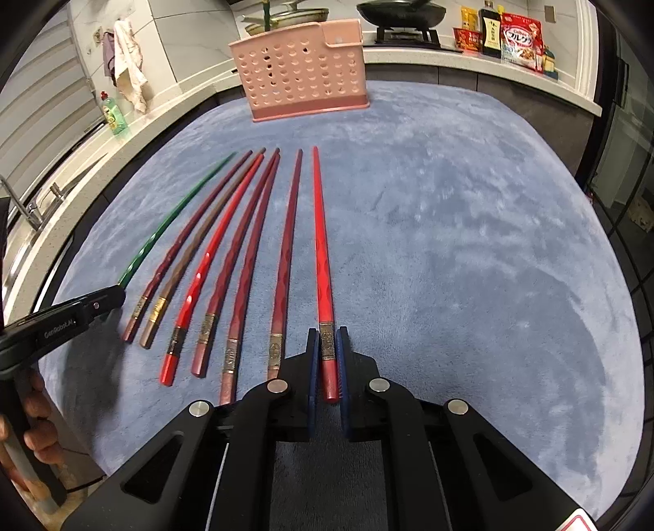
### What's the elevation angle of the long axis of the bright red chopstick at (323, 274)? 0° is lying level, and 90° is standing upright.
2 degrees

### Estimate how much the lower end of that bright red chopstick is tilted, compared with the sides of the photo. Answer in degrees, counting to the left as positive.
-4

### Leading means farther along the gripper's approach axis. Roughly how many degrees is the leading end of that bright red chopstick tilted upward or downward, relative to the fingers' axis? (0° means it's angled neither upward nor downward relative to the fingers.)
Up by 39 degrees

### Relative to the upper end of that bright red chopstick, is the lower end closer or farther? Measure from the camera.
Closer

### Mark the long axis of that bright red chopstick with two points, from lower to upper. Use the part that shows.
(331, 403) and (315, 146)

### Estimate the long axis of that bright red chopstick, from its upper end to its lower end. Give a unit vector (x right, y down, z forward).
x=0.06, y=0.78, z=-0.62

